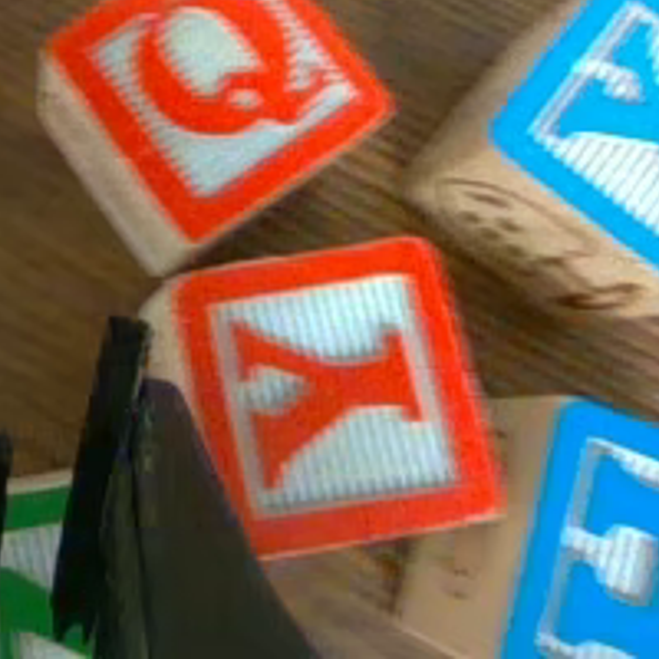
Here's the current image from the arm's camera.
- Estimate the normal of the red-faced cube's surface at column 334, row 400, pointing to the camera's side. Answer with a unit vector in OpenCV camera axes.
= (0.24, -0.06, -0.97)
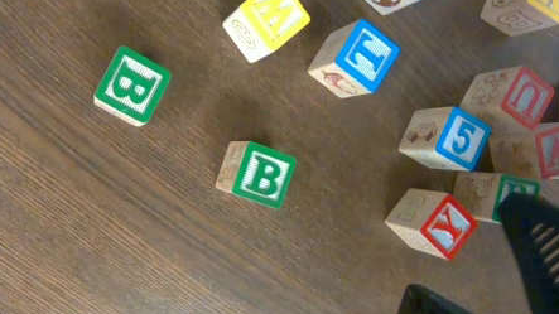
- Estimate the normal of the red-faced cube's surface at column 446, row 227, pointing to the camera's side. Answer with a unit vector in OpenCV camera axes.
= (0.40, 0.03, -0.92)
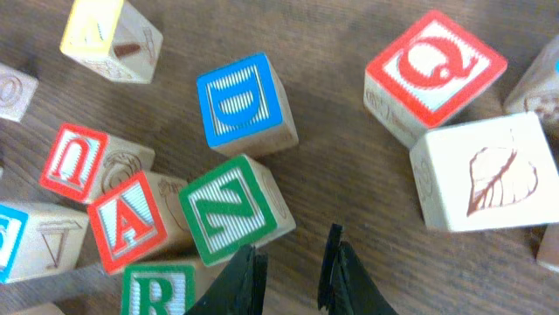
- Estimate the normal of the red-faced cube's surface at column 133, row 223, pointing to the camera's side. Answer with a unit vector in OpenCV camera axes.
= (-0.25, -0.19, -0.95)
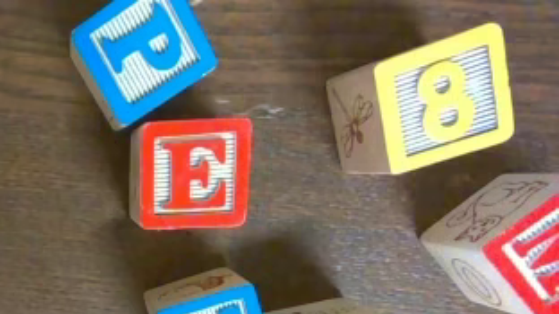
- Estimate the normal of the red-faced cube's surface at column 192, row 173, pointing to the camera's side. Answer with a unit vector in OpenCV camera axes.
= (0.31, 0.03, -0.95)
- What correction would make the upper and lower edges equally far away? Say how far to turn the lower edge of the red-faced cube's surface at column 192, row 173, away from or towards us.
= Turn it towards us by 3°
